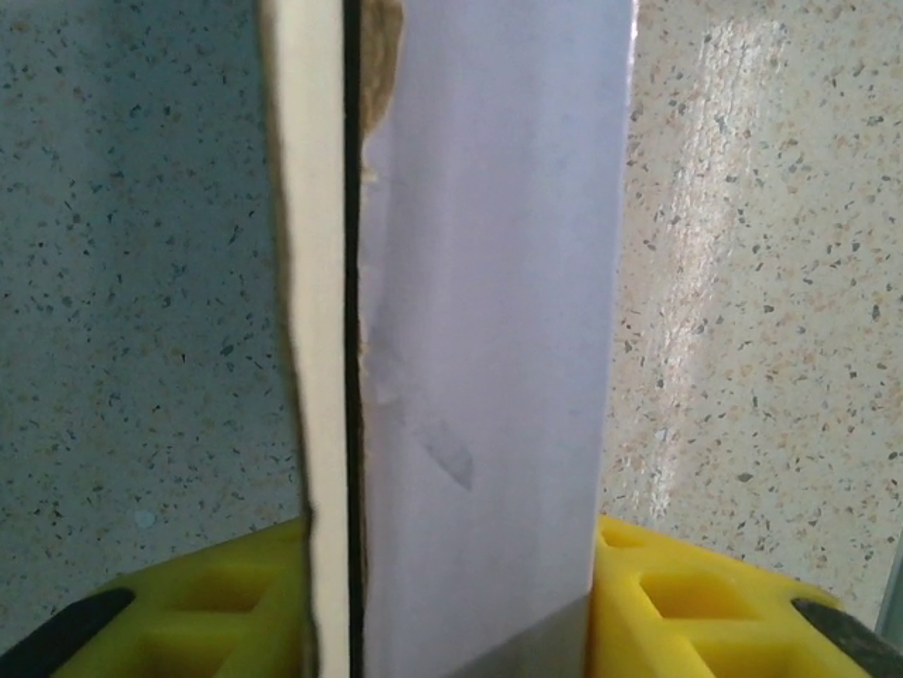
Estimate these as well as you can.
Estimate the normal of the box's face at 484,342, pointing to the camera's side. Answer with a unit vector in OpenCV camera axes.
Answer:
[0.14, 0.16, -0.98]
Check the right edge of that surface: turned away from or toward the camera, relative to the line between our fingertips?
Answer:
away
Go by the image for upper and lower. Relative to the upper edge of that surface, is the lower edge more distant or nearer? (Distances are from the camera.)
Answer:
more distant
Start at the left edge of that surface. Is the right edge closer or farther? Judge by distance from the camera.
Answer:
farther
